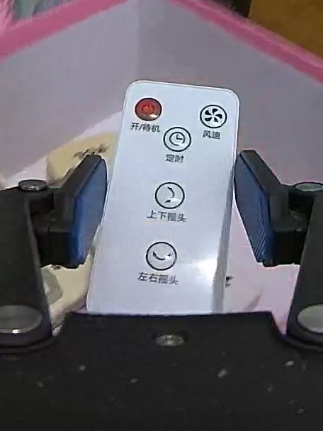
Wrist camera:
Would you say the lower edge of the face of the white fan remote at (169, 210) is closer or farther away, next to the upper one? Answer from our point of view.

closer

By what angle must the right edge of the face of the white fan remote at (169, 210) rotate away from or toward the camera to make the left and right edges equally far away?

turn it 1 degree away from the camera

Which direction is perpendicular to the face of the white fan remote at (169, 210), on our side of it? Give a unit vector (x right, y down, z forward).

x=-0.03, y=-0.28, z=-0.96

